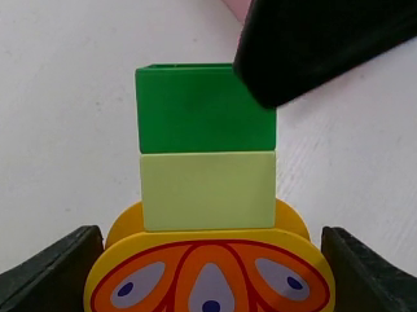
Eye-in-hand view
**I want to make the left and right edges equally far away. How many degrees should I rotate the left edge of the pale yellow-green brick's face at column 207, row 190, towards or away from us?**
0 deg.

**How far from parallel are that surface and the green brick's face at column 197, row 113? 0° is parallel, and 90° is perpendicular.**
4 deg.

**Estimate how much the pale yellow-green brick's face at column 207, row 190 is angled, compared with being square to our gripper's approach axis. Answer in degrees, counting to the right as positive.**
3

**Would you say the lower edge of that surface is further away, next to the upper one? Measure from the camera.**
Yes.

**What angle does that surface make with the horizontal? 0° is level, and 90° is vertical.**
35 deg.

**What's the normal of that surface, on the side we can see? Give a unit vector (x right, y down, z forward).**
[0.00, 0.18, -0.98]

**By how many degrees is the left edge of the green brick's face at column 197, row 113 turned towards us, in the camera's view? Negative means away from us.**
-1

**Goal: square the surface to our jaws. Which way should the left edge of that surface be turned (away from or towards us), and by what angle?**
Turn it 2 deg away from us.

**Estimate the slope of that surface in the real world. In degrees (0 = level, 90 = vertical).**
31 deg.

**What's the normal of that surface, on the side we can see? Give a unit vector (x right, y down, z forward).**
[0.00, 0.11, -0.99]

